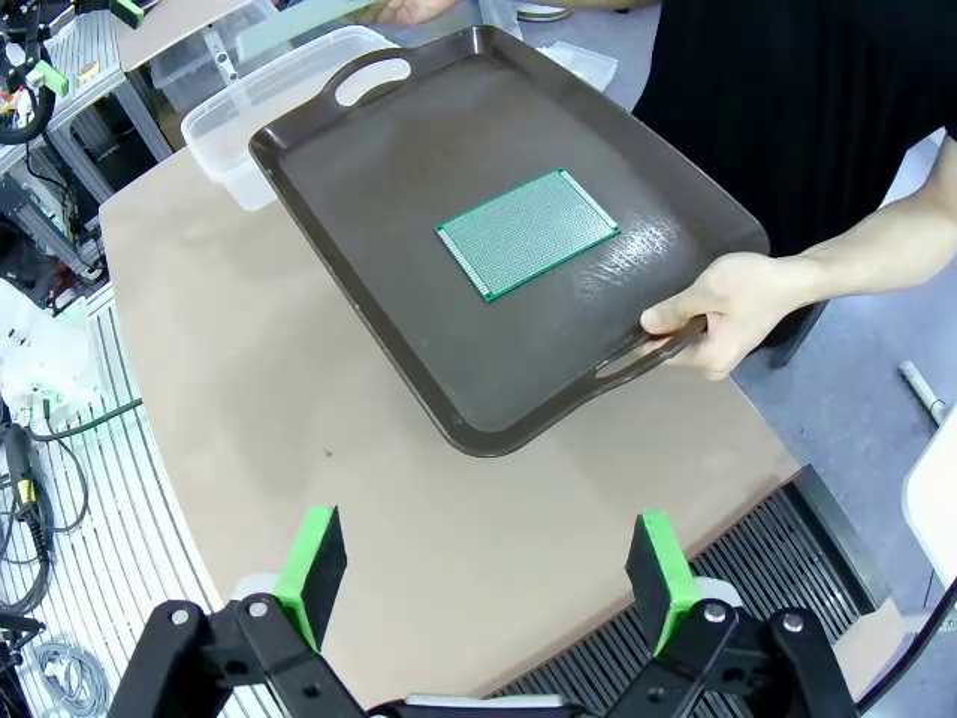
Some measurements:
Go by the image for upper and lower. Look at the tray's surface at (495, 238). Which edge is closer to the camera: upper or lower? Lower.
